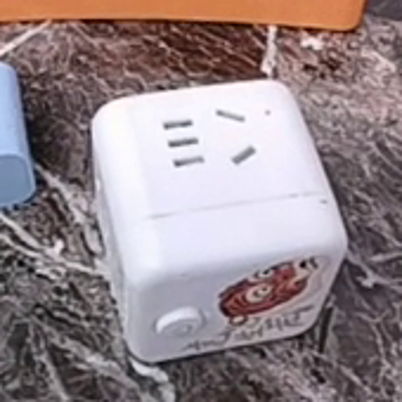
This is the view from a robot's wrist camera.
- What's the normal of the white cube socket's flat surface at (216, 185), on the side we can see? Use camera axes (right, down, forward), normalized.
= (0.07, -0.56, -0.83)
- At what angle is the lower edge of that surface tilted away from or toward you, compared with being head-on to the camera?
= 35° toward me
